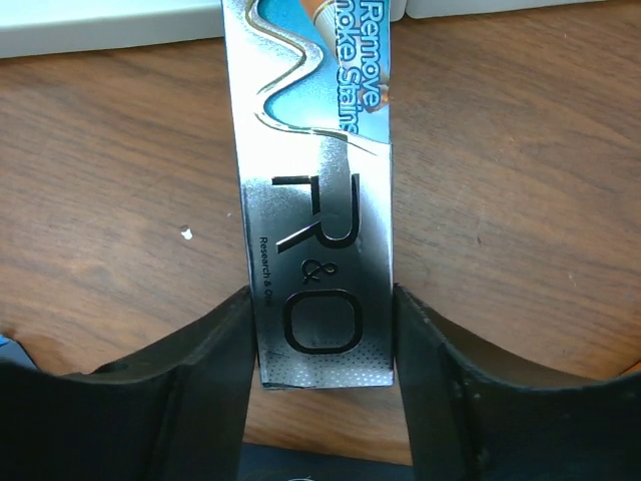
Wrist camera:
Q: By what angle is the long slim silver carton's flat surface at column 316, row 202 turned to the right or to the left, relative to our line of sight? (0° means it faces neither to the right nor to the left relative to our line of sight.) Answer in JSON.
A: {"direction": "left", "degrees": 1}
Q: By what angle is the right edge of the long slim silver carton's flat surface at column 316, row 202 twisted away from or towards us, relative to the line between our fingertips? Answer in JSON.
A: {"direction": "away", "degrees": 1}
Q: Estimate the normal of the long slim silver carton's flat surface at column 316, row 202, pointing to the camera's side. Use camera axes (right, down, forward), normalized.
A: x=-0.01, y=0.18, z=-0.98
